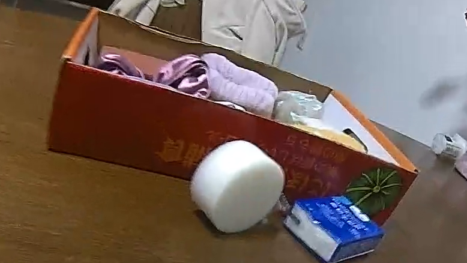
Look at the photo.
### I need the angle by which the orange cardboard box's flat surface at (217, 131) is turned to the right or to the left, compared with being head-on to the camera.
9° right.

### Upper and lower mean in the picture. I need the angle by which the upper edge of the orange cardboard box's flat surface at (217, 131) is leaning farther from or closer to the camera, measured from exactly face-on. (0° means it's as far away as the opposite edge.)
29° closer.

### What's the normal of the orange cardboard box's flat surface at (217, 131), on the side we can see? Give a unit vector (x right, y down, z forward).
x=0.17, y=0.47, z=-0.86

